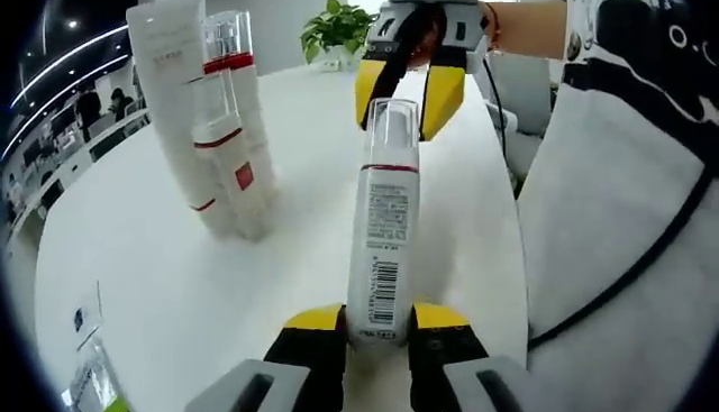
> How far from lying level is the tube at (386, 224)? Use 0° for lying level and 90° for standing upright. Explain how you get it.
Ends: lower (373, 348); upper (395, 99)
Axis, upper to lower (right, down, forward): [-0.11, 0.98, -0.19]
Up: [-0.04, -0.78, -0.63]
Result: 39 degrees
